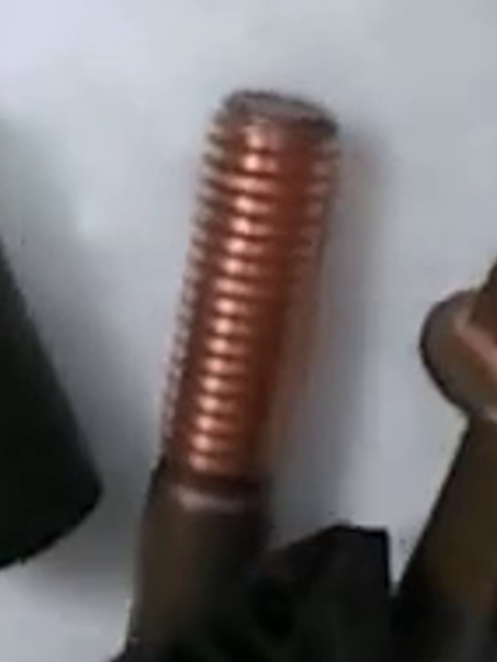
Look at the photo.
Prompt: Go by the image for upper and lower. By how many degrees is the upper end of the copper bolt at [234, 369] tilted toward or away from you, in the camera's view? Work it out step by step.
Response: Ends: upper [284, 95]; lower [182, 647]
Axis, lower to upper (right, down, forward): x=0.17, y=-0.93, z=-0.33
Result: 21° toward me

